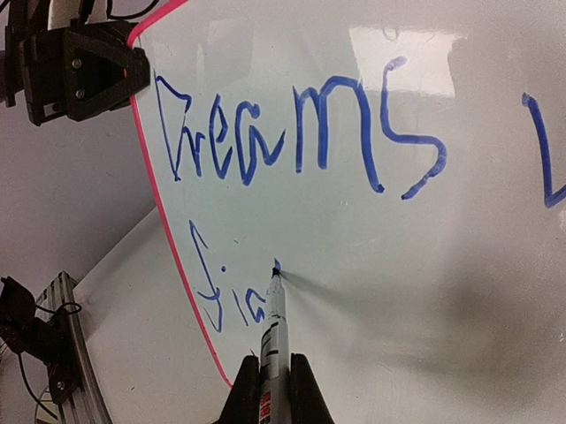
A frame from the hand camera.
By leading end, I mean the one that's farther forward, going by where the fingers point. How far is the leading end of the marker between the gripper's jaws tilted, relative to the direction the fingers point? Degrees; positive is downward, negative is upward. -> 7
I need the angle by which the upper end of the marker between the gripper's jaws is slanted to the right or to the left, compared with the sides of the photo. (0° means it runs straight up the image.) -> right by 1°
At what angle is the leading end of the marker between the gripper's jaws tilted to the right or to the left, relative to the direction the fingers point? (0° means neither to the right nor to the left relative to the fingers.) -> right by 1°
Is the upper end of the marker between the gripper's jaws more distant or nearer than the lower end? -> more distant
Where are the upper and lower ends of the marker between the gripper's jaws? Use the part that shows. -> (276, 260) and (274, 423)
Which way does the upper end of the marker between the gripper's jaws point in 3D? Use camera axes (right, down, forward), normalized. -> (-0.01, -0.33, 0.94)
